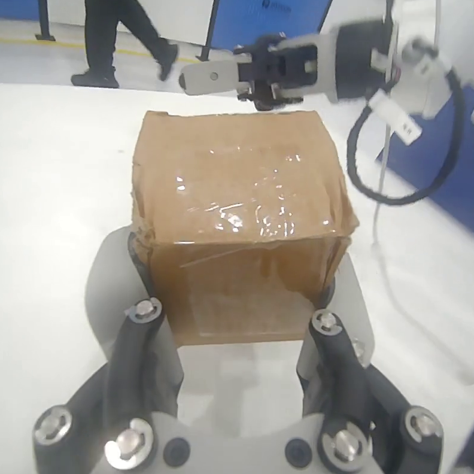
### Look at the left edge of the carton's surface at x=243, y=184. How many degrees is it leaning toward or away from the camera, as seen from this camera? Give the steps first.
Normal (right, down, forward): (0.01, -0.47, -0.88)
Result: toward the camera by 2 degrees

